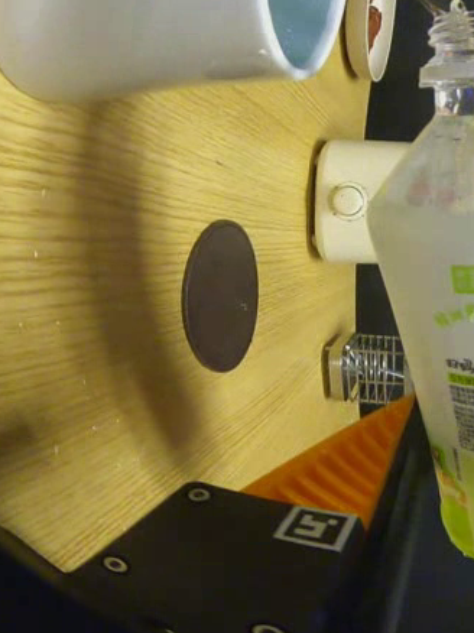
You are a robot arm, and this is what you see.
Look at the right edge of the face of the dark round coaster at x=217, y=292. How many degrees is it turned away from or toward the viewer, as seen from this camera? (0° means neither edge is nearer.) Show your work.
Normal (right, down, forward): (0.89, 0.12, -0.44)
Result: away from the viewer by 61°

